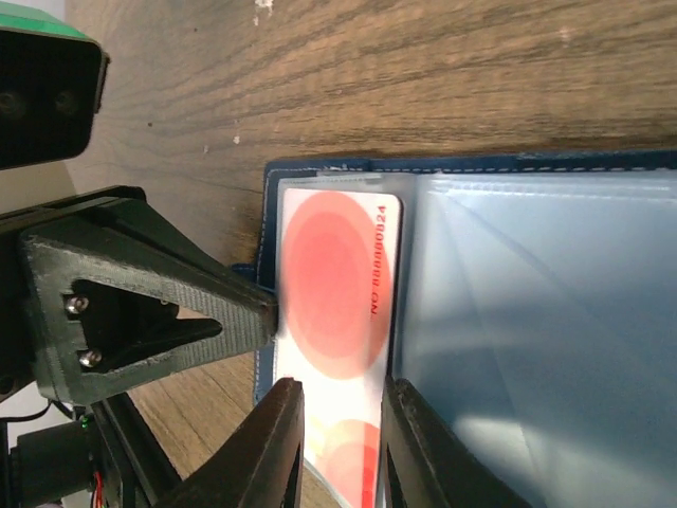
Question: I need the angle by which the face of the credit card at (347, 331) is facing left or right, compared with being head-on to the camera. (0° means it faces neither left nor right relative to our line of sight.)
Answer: left by 50°

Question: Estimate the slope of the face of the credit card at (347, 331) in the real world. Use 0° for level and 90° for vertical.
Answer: 2°

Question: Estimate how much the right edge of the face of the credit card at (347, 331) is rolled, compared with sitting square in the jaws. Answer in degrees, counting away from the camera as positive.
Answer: -50

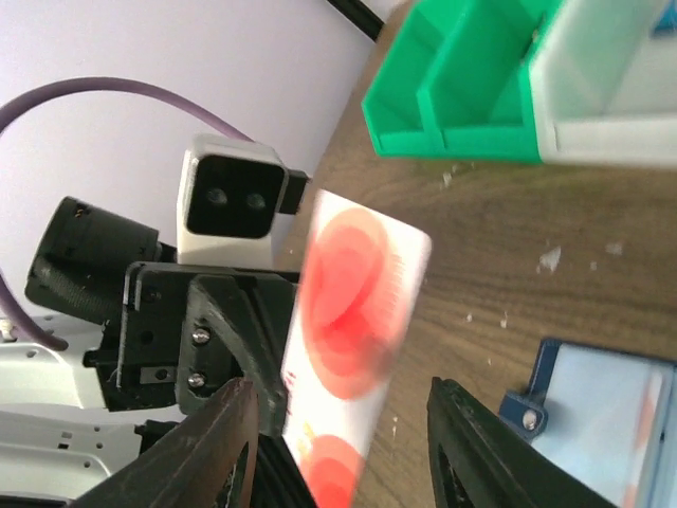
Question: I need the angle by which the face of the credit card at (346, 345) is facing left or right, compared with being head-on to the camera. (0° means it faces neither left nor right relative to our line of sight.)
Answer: left by 53°

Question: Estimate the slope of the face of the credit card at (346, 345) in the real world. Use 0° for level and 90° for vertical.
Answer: 17°

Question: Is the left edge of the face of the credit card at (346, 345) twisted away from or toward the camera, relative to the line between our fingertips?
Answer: away

